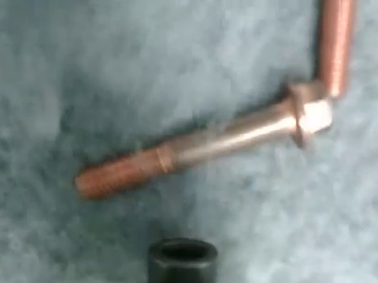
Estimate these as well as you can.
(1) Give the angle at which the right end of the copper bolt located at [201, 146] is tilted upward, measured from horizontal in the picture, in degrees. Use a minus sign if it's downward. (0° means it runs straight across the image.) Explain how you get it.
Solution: Ends: right [329, 102]; left [77, 189]
Result: 19
